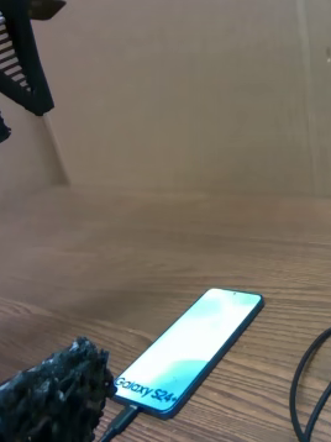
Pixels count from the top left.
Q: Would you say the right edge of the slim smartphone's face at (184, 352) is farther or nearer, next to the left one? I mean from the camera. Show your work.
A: Normal (right, down, forward): (-0.28, -0.90, -0.35)
Result: nearer
